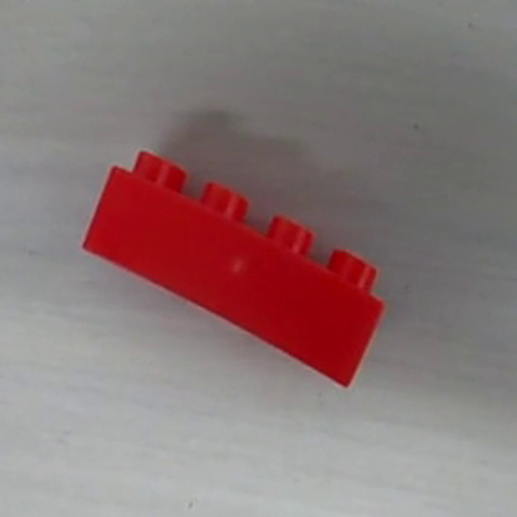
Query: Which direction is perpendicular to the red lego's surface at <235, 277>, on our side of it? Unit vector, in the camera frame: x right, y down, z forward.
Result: [-0.01, 0.02, -1.00]
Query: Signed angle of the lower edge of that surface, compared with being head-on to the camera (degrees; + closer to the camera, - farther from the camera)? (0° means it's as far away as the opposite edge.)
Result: -2
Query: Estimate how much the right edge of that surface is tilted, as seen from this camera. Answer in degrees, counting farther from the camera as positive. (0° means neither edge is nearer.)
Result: -3
